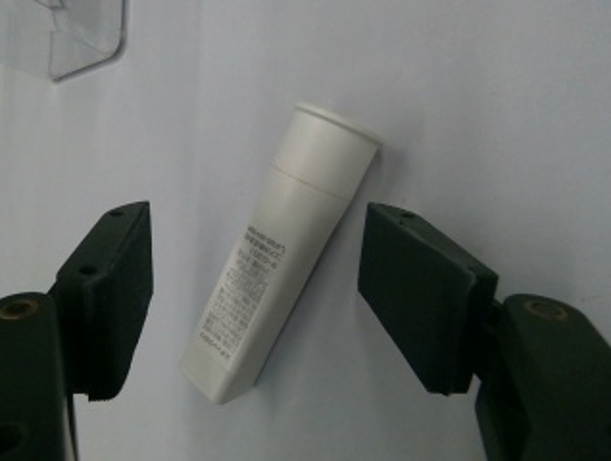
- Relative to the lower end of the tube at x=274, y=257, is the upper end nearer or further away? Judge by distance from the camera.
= nearer
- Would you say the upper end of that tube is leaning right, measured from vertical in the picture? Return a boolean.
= true
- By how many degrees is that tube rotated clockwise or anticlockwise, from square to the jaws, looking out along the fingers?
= clockwise by 26°
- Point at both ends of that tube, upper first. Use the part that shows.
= x=349, y=122 and x=198, y=393
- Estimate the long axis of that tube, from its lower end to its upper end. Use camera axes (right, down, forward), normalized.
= x=0.48, y=-0.86, z=-0.18
